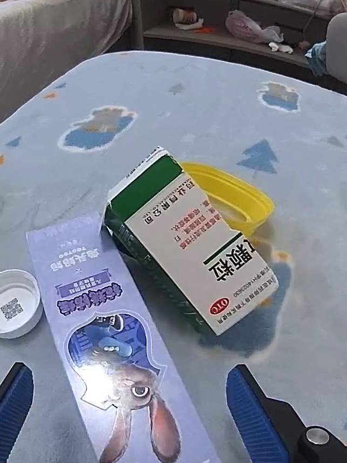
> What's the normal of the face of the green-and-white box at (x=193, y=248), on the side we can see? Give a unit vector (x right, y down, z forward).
(-0.06, 0.01, -1.00)
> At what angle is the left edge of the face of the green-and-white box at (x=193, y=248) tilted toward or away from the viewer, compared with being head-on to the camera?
0 deg
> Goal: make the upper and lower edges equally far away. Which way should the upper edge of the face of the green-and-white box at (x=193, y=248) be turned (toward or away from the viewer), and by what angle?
turn it 3 deg away from the viewer
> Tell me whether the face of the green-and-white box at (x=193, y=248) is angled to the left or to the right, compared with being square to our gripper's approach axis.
left
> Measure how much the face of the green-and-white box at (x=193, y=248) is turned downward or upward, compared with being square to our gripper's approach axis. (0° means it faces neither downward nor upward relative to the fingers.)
5 deg up
